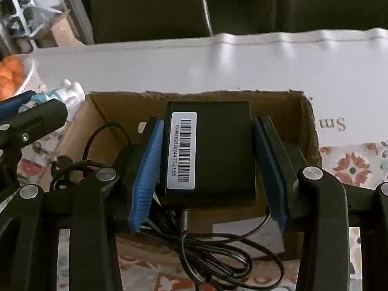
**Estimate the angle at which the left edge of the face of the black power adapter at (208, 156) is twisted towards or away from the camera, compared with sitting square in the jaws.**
away by 2 degrees

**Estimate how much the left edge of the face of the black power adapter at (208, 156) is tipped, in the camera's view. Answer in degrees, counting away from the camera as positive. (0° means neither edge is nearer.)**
2

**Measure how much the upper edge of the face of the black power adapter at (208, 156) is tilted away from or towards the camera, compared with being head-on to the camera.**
away by 15 degrees

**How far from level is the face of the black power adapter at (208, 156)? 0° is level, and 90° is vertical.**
19 degrees

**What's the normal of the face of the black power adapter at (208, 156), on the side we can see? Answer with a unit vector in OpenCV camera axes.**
(-0.08, -0.30, -0.95)

